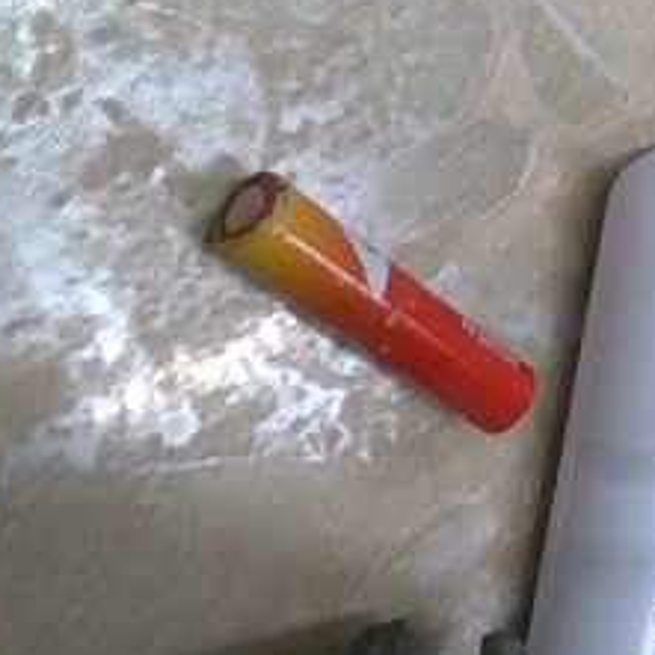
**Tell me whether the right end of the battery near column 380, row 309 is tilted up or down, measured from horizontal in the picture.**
Down.

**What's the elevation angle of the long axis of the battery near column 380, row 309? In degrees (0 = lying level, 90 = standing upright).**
0 degrees.

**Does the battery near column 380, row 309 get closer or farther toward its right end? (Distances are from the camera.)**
Farther.

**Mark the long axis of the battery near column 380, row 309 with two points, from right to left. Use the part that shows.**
column 525, row 412 and column 227, row 201

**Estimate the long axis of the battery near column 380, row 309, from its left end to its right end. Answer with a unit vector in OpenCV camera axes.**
[0.73, 0.49, 0.47]

